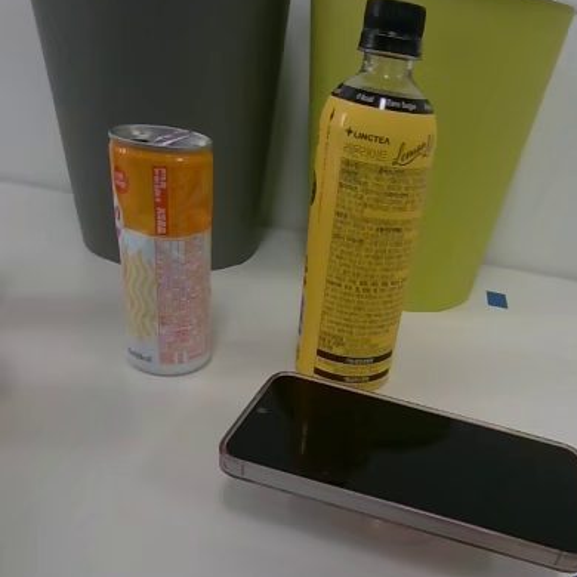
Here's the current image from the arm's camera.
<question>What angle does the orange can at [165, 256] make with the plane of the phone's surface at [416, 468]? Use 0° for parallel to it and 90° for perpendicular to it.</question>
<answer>88°</answer>
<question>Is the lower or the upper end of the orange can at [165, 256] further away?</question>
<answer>lower</answer>
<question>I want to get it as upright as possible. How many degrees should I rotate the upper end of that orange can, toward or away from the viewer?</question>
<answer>turn it 1° toward the viewer</answer>
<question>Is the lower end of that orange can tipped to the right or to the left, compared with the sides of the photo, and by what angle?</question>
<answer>2° right</answer>
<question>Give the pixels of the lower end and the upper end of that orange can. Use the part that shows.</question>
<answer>[170, 373] and [159, 125]</answer>
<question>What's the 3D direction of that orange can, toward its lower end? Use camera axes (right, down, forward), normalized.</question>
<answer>x=-0.09, y=0.93, z=0.36</answer>
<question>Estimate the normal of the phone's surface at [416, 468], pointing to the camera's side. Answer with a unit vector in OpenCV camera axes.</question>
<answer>x=0.09, y=-0.92, z=-0.39</answer>
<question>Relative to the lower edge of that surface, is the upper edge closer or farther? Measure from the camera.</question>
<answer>farther</answer>
